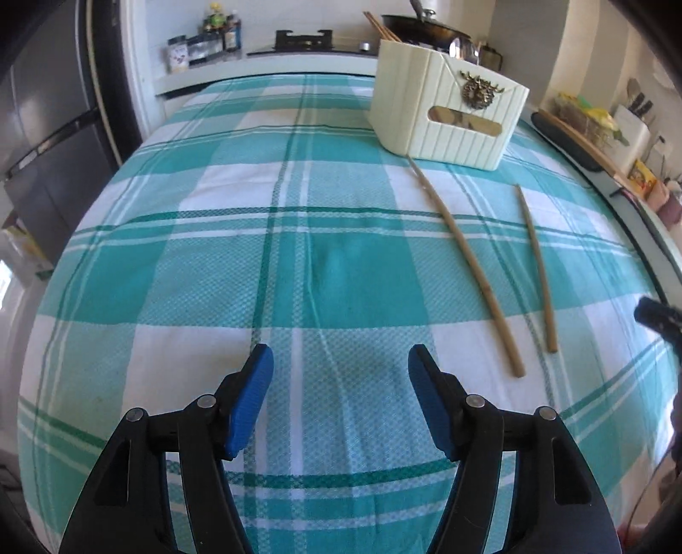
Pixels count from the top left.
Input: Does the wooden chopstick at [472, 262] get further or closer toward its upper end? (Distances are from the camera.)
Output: further
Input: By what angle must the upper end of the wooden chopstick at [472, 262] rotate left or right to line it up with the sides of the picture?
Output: turn it 27 degrees right
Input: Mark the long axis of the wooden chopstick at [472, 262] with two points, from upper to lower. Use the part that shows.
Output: [406, 156] and [521, 377]
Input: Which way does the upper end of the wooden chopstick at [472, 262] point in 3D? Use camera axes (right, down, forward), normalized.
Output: (-0.17, -0.81, 0.56)
